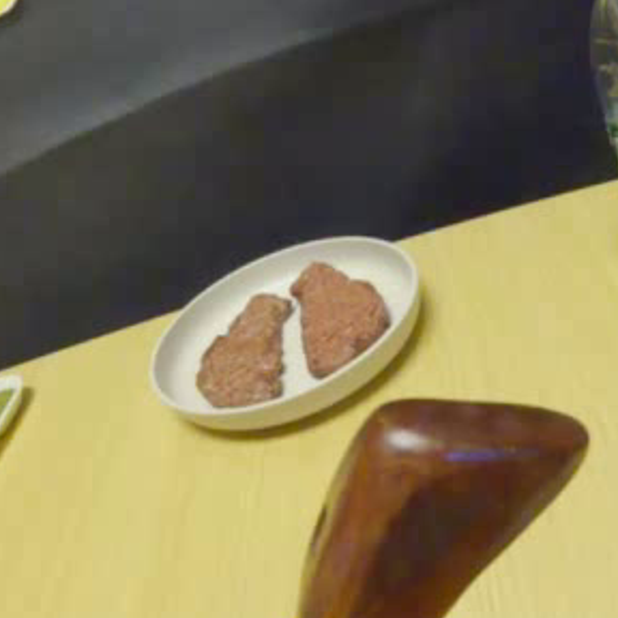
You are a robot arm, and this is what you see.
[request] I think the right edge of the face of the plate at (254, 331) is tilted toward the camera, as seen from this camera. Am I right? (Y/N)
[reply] Y
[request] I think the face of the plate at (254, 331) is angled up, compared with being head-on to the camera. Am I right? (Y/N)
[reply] Y
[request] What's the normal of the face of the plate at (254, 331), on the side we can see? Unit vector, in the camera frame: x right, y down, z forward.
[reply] [-0.42, -0.74, -0.52]
